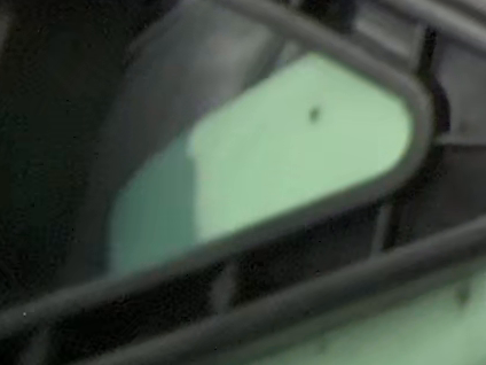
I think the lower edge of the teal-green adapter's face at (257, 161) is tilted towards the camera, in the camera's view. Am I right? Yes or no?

Yes

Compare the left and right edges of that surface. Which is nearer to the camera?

Right

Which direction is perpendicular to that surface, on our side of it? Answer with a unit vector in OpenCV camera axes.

x=-0.83, y=-0.14, z=-0.55

